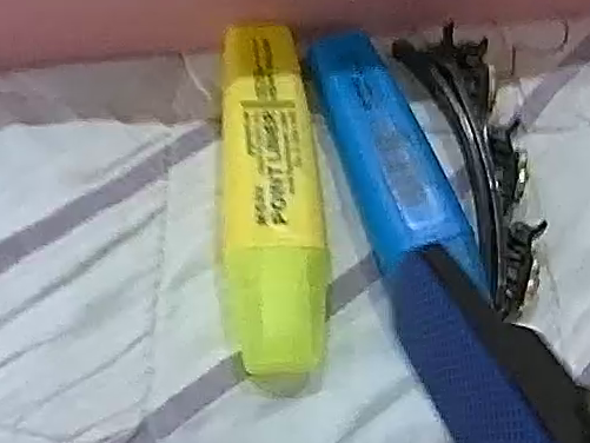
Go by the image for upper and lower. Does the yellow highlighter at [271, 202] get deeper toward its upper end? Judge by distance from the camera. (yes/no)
Yes

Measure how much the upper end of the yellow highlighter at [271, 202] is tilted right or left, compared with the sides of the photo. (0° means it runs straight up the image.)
Left by 4°

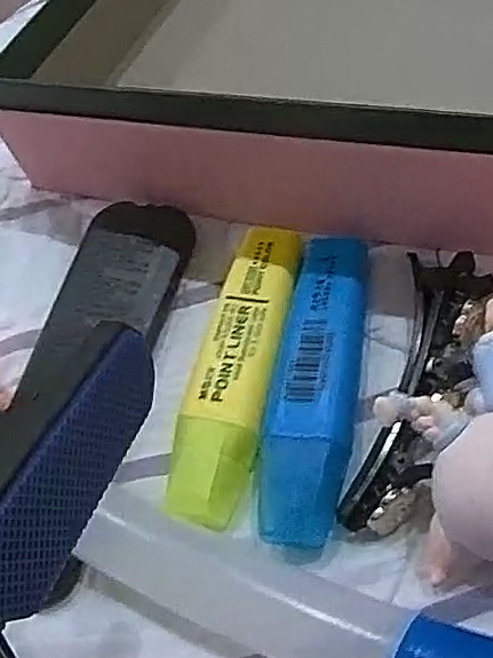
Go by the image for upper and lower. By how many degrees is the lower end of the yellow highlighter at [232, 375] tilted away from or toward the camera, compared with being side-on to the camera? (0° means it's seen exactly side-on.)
Toward by 24°

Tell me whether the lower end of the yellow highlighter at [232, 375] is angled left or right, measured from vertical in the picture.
Left

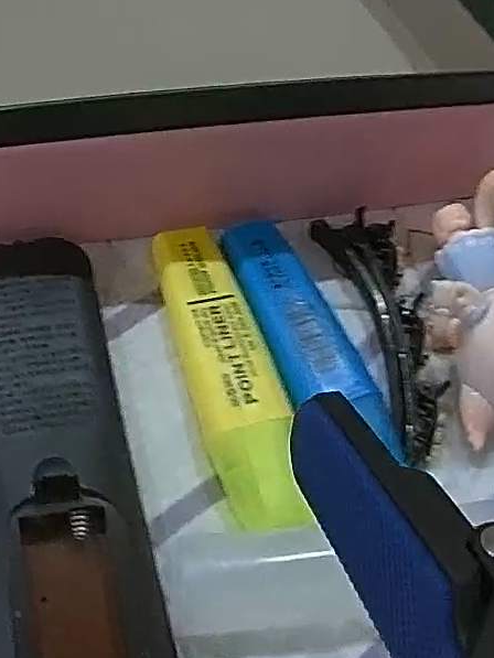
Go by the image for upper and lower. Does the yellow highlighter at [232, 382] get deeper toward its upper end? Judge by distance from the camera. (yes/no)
Yes

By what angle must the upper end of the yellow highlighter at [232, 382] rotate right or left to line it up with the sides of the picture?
Turn it right by 18°

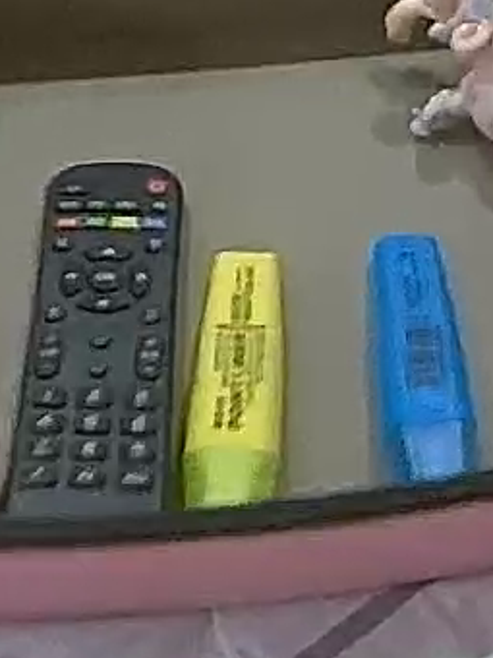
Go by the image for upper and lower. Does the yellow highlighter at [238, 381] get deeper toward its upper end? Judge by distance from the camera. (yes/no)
Yes

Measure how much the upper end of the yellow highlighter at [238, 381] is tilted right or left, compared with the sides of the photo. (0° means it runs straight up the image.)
Right by 5°

